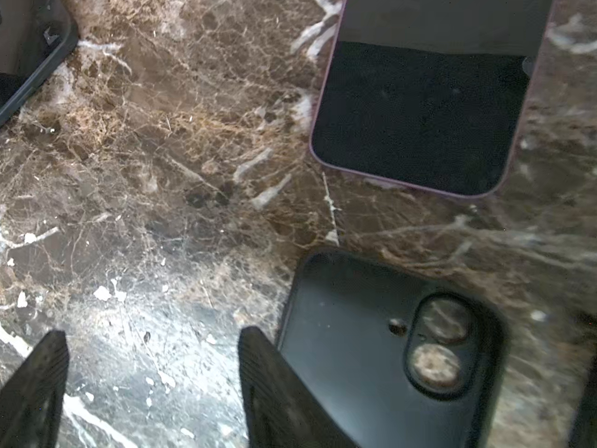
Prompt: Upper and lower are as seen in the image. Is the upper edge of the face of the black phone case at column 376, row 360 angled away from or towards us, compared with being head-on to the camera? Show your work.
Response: Normal (right, down, forward): (0.05, 0.08, -1.00)
Result: Towards us.

